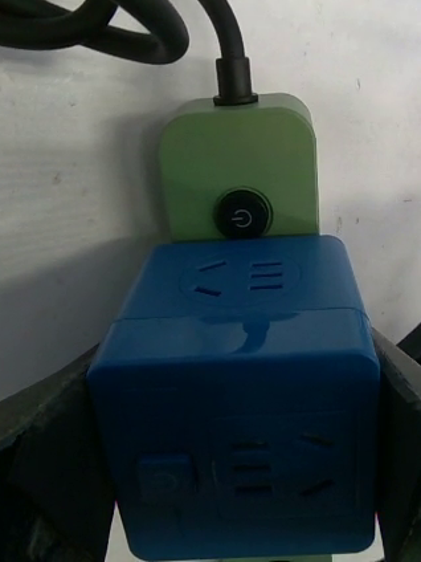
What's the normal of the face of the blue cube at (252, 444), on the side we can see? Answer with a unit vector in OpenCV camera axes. [-0.11, 0.40, -0.91]
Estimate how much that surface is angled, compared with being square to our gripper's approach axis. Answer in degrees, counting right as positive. 0
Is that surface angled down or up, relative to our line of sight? Down
